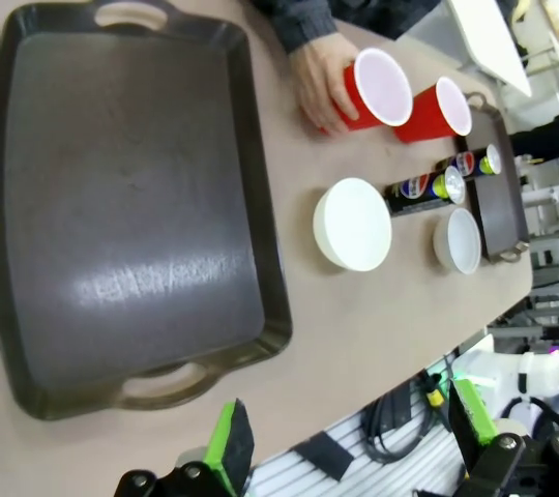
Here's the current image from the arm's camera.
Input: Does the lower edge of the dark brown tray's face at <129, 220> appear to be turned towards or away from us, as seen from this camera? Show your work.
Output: Normal (right, down, forward): [0.56, -0.12, -0.82]
Result: Towards us.
